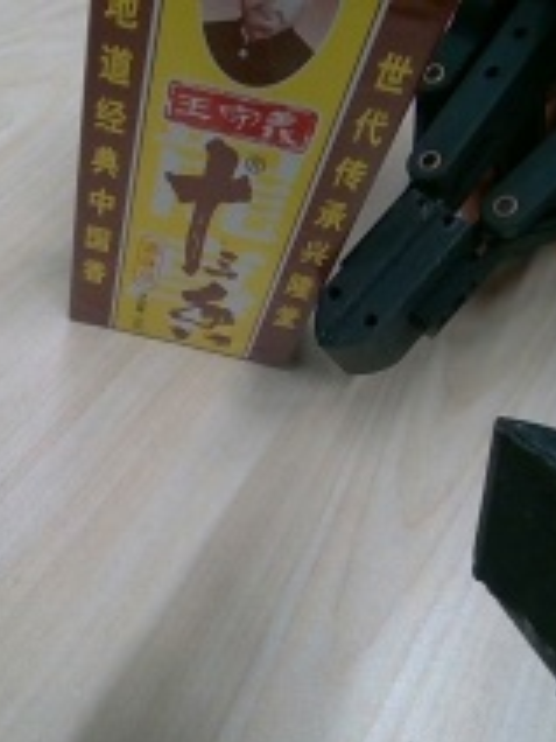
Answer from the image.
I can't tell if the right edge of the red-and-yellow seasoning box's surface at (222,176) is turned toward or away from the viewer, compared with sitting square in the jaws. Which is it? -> Toward the viewer
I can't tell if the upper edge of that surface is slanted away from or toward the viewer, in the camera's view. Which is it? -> Toward the viewer
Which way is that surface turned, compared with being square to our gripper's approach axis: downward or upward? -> Downward
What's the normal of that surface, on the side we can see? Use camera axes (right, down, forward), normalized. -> x=-0.08, y=0.73, z=-0.68
